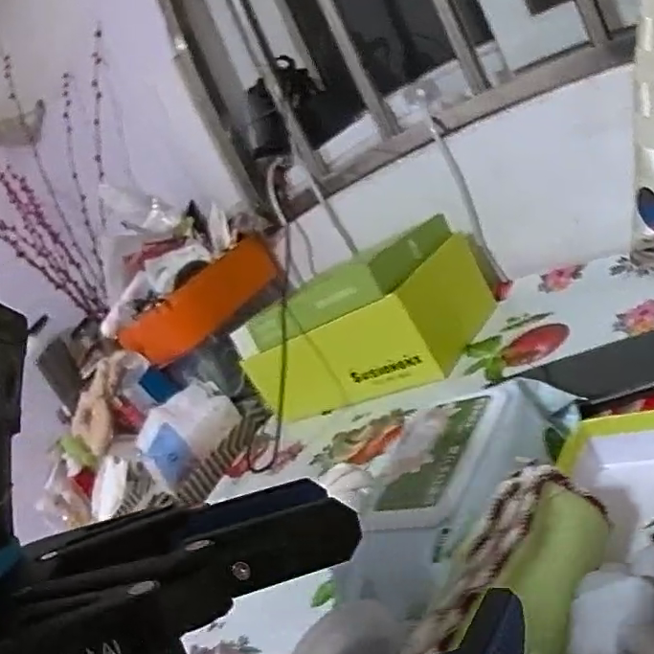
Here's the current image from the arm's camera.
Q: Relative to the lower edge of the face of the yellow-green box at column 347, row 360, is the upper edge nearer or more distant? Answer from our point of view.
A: Nearer.
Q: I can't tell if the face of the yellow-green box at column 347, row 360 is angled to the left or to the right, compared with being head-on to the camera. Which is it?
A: Left.
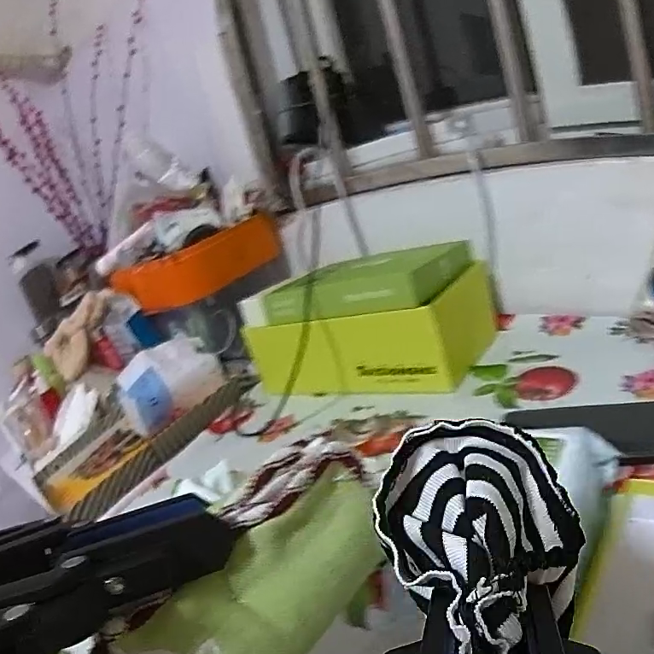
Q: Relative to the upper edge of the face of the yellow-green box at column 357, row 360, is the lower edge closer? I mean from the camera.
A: No.
